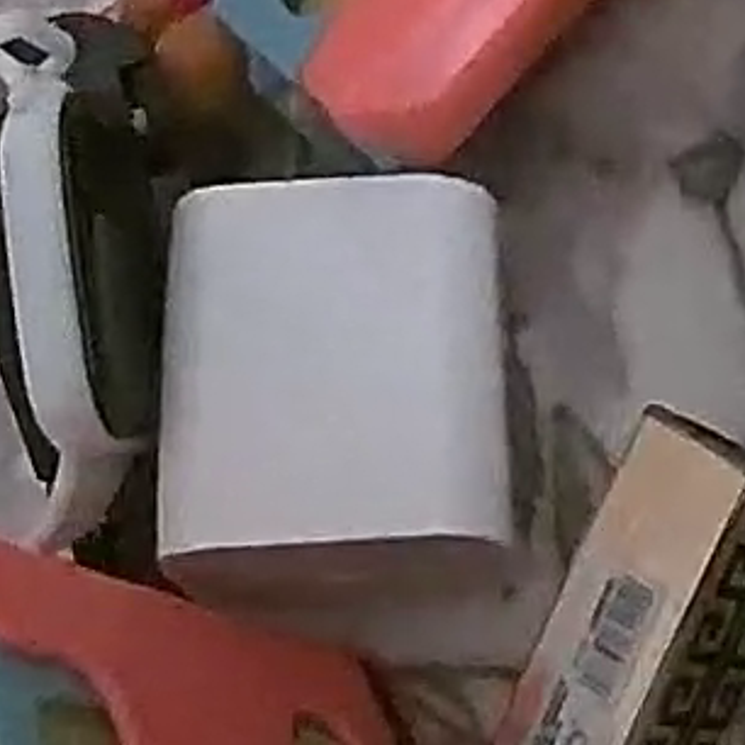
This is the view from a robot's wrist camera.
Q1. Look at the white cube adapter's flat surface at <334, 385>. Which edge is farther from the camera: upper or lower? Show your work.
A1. Normal (right, down, forward): (-0.19, -0.33, -0.92)
Result: Upper.

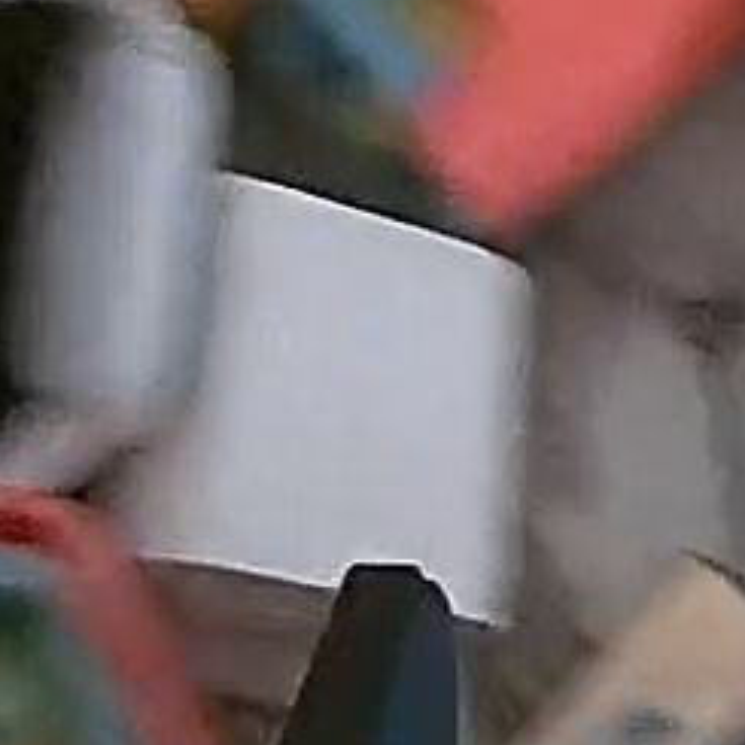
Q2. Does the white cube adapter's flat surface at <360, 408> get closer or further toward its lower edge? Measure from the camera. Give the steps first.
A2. Normal (right, down, forward): (0.42, -0.23, -0.87)
Result: Closer.

